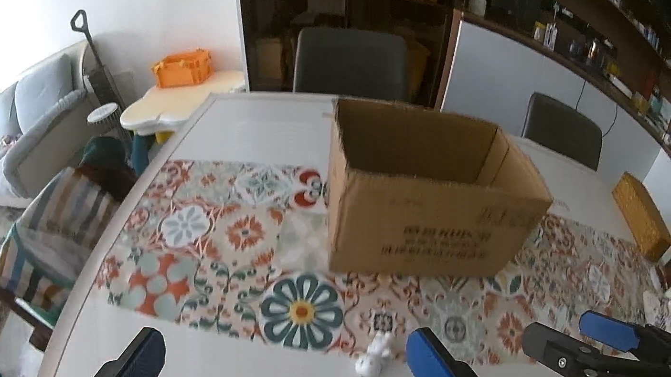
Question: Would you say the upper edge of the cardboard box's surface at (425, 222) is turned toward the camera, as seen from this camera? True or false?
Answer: True

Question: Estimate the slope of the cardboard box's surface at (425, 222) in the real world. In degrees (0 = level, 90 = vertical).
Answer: 90°

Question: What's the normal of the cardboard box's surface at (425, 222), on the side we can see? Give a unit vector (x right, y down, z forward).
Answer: x=0.00, y=0.67, z=-0.74

